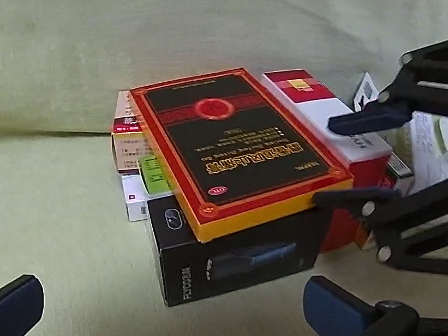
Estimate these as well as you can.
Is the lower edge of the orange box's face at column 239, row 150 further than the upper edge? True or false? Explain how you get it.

Normal (right, down, forward): (0.01, -0.76, -0.65)
Result: false

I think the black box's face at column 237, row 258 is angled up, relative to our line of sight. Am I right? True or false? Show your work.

Normal (right, down, forward): (0.34, 0.63, -0.70)
Result: false

